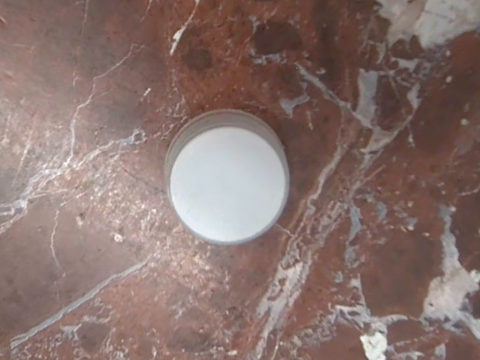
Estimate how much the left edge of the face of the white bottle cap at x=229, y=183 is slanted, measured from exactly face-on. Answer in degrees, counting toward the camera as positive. 3
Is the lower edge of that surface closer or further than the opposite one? further
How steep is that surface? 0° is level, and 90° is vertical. 3 degrees
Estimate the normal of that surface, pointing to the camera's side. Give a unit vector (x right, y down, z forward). [0.07, 0.34, -0.94]
